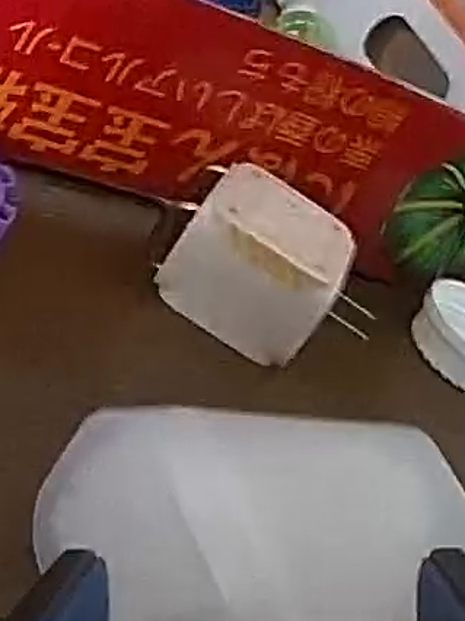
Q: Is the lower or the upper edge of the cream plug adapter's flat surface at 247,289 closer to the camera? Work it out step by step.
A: Normal (right, down, forward): x=-0.22, y=0.44, z=-0.87
Result: Upper.
